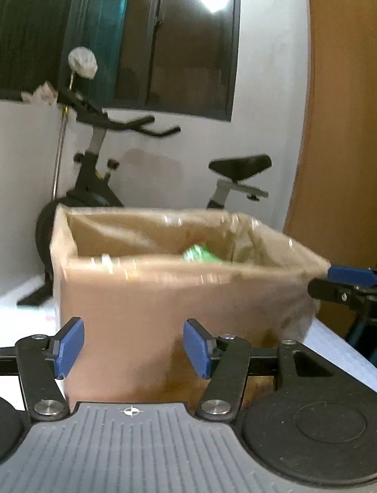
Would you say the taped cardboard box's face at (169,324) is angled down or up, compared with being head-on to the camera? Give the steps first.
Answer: Normal (right, down, forward): x=0.38, y=0.37, z=-0.84
Result: down
